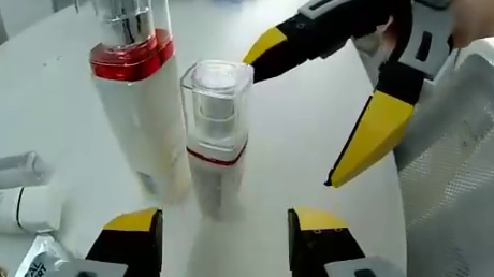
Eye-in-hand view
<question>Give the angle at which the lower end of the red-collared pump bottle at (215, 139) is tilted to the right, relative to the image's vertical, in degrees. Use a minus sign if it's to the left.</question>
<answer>-1</answer>
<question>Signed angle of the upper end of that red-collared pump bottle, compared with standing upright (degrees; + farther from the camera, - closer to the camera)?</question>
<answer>8</answer>
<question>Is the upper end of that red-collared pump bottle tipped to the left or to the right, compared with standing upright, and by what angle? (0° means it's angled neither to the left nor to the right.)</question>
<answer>0 degrees.</answer>
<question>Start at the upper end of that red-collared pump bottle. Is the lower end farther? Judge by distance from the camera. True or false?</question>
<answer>True.</answer>
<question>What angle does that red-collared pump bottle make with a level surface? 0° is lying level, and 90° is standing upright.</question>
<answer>81 degrees.</answer>
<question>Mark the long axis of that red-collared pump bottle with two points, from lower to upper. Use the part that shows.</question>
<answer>(214, 218) and (217, 60)</answer>
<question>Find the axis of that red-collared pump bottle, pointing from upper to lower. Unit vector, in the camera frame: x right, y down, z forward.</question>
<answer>x=-0.10, y=0.77, z=0.63</answer>
